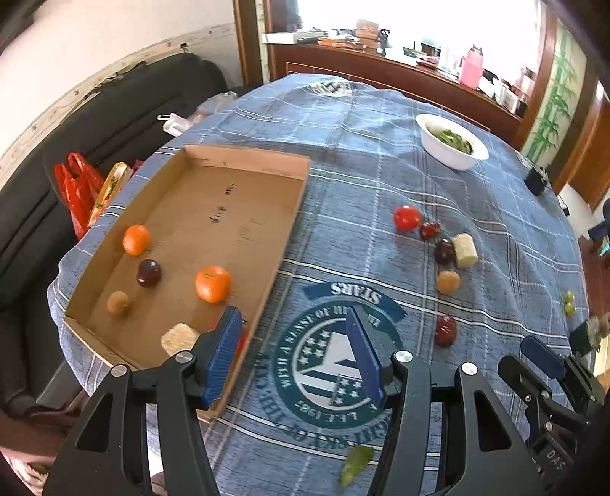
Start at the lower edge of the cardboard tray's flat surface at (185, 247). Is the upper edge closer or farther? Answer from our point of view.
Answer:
farther
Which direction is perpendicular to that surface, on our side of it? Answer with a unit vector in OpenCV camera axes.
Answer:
x=0.05, y=-0.56, z=-0.83
